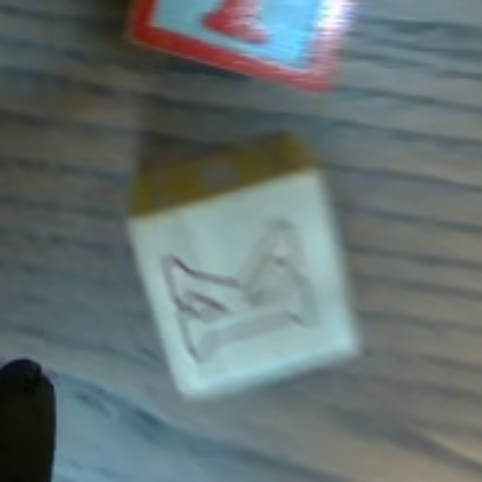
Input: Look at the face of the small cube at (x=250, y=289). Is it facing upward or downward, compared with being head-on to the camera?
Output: Down.
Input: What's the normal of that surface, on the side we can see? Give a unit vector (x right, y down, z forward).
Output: [0.06, 0.32, -0.95]
